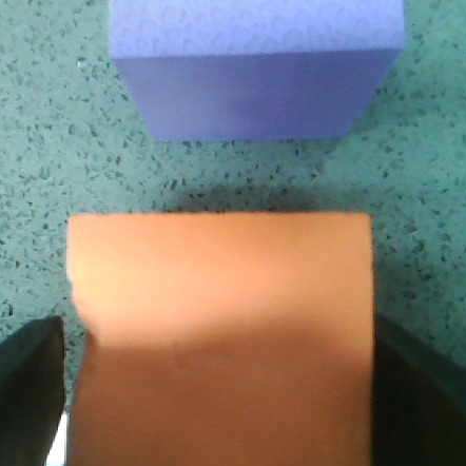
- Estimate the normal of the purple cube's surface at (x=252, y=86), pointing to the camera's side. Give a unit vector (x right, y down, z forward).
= [0.00, 0.99, -0.12]
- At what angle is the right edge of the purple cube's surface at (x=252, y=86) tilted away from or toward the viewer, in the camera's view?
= 2 degrees away from the viewer
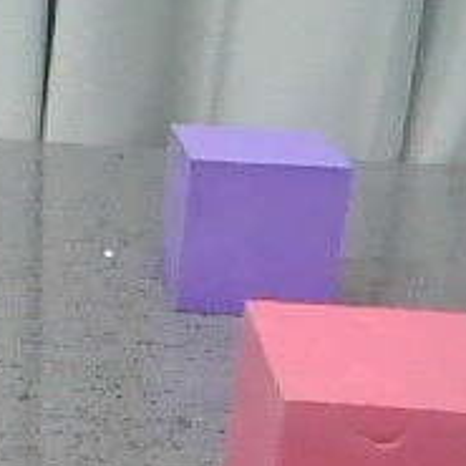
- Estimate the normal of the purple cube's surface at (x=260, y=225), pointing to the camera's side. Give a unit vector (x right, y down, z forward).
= [0.19, 0.32, -0.93]
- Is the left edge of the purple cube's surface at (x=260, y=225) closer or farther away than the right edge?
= closer
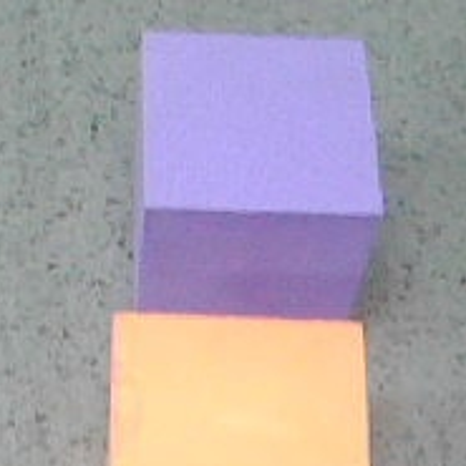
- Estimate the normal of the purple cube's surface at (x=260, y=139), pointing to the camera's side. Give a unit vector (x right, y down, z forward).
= [0.10, -0.64, -0.76]
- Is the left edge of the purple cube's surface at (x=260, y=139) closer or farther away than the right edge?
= closer
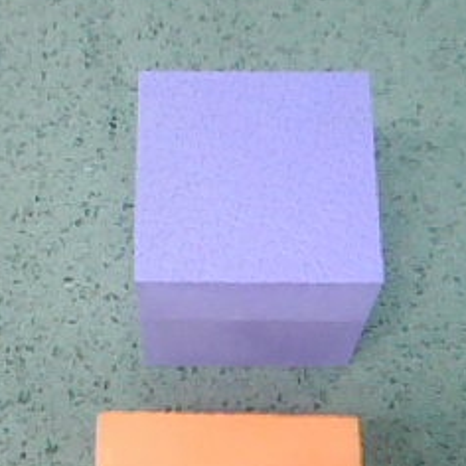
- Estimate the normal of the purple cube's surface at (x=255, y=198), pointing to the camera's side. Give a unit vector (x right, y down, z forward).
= [0.01, -0.45, -0.89]
